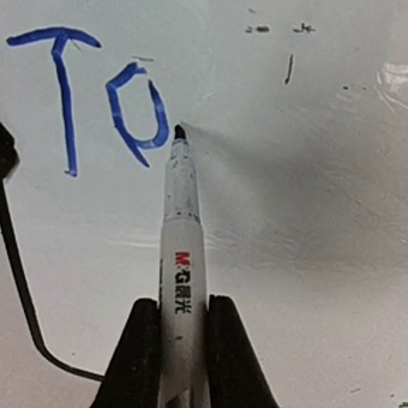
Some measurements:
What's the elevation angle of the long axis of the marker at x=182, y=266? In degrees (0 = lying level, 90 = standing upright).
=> 17°
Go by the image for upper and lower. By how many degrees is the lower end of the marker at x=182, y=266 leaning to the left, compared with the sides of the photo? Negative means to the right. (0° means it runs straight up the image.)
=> -1
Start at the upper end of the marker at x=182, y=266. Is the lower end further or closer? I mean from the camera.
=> Closer
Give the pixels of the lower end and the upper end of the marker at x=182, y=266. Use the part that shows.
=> x=185, y=407 and x=179, y=126
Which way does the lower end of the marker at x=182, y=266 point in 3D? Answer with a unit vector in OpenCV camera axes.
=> (0.05, 0.72, -0.69)
